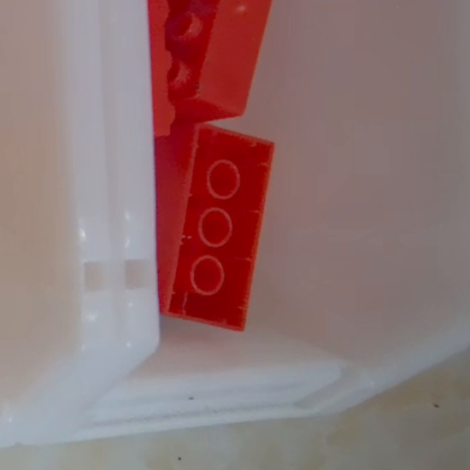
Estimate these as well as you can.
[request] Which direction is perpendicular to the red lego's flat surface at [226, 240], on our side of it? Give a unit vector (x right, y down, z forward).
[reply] [0.59, 0.04, -0.80]
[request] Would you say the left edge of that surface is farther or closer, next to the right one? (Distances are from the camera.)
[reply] closer
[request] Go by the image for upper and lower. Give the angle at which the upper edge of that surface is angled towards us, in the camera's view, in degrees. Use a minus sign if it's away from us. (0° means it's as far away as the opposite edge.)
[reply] 3
